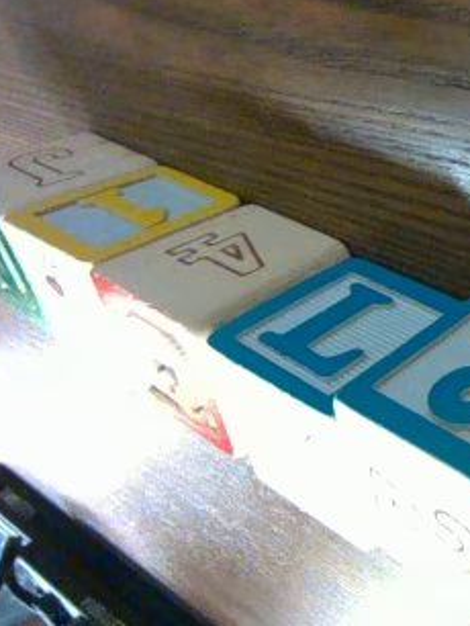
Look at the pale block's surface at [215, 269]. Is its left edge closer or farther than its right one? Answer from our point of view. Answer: Farther.
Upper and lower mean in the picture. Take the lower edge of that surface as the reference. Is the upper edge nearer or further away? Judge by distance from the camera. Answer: Further away.
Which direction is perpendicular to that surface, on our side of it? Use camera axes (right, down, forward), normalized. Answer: (-0.25, -0.80, -0.55)
